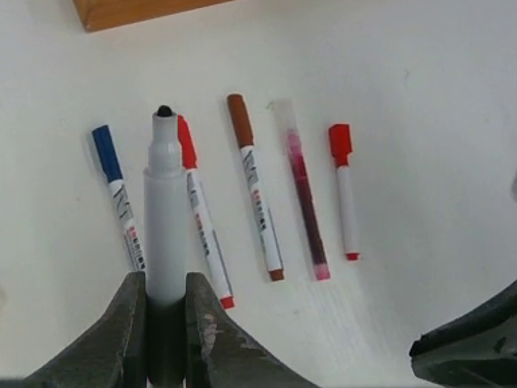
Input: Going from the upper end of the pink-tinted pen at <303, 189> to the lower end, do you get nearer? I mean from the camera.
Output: yes
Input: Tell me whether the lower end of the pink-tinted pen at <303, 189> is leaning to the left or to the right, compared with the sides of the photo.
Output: to the right
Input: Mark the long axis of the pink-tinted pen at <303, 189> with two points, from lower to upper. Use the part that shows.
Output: <323, 280> and <283, 99>
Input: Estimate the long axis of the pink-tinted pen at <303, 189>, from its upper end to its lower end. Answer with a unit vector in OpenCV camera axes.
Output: x=0.19, y=0.95, z=-0.25
